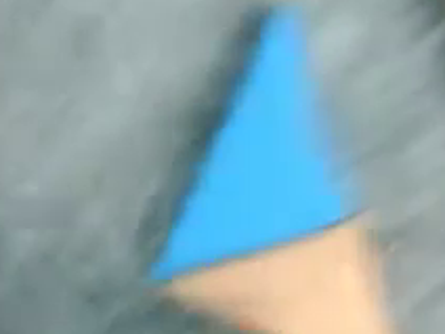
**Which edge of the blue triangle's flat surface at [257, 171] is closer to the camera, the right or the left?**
the right edge

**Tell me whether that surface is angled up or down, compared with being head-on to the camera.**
down

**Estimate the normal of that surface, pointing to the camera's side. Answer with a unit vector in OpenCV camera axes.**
(-0.18, 0.16, -0.97)

